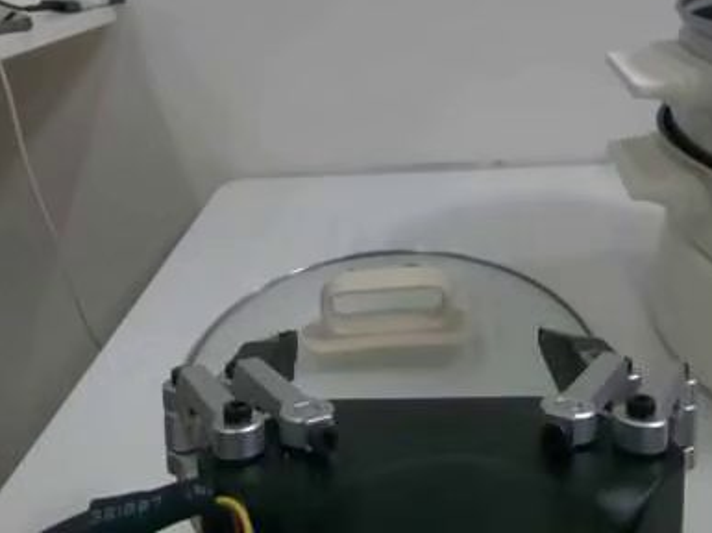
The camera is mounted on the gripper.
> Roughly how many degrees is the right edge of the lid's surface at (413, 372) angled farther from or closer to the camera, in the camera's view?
closer to the camera by 2°
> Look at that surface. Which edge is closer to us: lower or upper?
the lower edge
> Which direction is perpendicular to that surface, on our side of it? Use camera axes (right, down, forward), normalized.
[-0.08, -0.85, -0.53]
